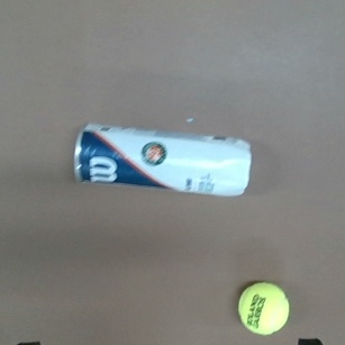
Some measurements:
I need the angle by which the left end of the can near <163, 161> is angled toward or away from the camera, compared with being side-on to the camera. 2° away from the camera
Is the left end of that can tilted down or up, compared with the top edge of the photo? Up
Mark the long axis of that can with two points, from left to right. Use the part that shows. <75, 148> and <249, 174>
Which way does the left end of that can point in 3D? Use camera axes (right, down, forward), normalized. [-0.99, -0.14, 0.01]
